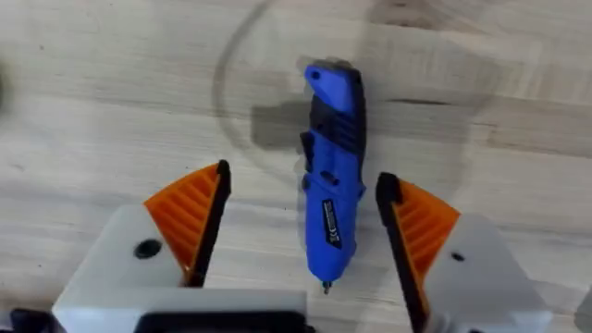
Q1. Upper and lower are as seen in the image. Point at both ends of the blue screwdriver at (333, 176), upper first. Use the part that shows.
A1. (339, 63) and (326, 293)

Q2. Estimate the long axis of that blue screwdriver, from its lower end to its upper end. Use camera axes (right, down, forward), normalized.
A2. [0.02, -0.94, -0.34]

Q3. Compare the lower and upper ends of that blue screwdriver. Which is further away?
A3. Lower

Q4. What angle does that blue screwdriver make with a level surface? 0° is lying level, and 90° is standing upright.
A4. 3 degrees

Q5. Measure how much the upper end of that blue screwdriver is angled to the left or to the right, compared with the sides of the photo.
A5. 3 degrees right

